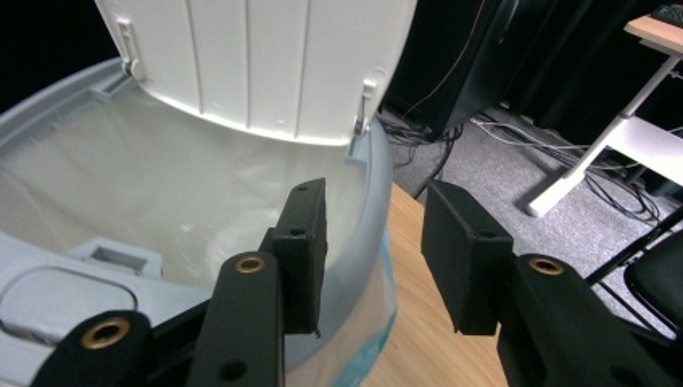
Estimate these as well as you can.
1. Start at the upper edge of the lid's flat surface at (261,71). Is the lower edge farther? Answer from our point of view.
Yes
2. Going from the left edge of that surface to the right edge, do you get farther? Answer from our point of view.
No
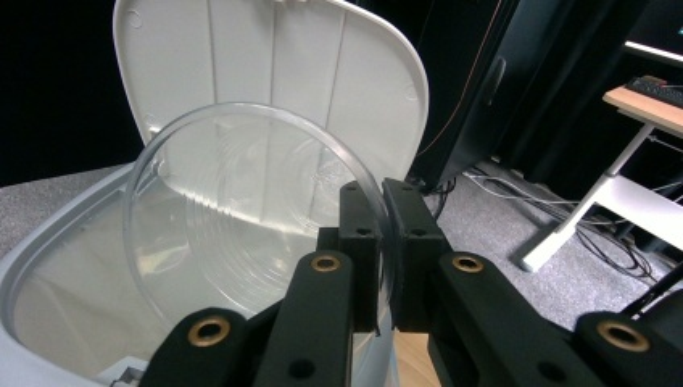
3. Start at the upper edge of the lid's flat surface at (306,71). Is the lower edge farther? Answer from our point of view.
Yes
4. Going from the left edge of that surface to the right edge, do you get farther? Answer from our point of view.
No
